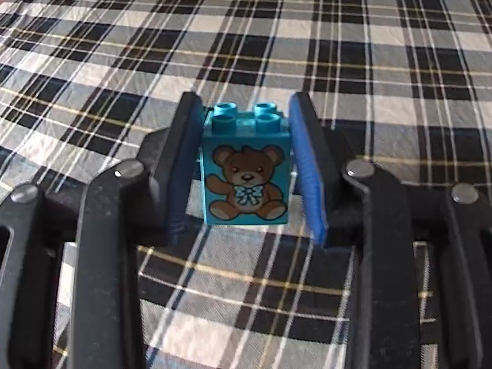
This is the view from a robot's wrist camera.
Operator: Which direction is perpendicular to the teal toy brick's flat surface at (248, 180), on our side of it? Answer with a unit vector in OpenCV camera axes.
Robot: x=-0.03, y=0.51, z=-0.86
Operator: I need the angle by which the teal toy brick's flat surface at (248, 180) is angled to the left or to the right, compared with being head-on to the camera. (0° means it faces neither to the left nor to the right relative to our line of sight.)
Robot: to the left by 2 degrees
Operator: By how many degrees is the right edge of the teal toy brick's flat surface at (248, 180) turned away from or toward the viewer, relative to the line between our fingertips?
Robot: toward the viewer by 3 degrees
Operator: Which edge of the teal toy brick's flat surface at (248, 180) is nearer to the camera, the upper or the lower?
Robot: the upper edge
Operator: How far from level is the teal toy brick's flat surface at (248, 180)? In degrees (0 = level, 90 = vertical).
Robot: 58 degrees
